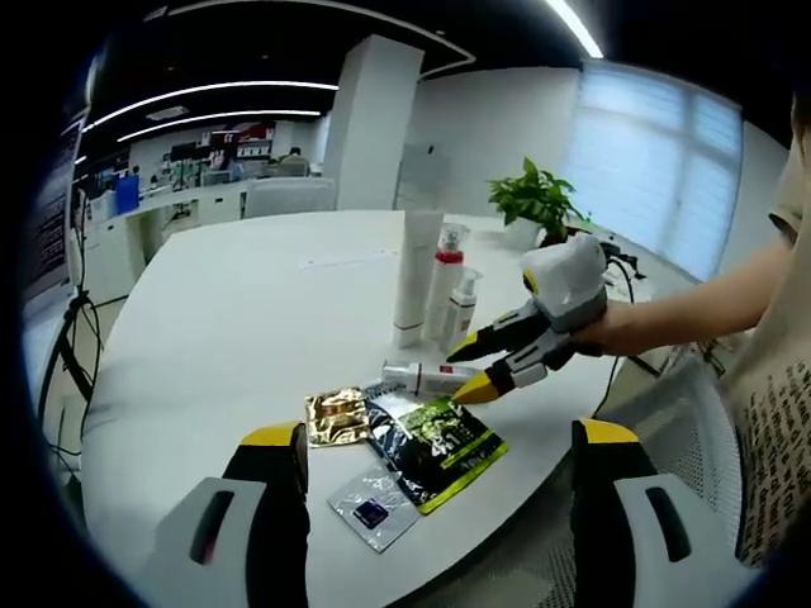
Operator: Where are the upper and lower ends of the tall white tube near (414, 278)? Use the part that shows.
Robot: (423, 209) and (406, 348)
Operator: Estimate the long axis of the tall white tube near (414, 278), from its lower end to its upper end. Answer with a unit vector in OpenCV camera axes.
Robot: (0.09, -0.88, -0.47)
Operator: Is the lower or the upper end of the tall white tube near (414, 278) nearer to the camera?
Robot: The upper end
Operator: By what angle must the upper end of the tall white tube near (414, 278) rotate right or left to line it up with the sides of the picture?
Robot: Turn it left by 7°
